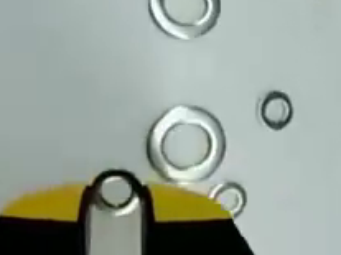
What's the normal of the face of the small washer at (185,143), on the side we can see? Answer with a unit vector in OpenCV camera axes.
[0.14, -0.03, -0.99]

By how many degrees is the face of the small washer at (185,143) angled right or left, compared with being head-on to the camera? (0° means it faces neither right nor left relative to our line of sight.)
10 degrees right

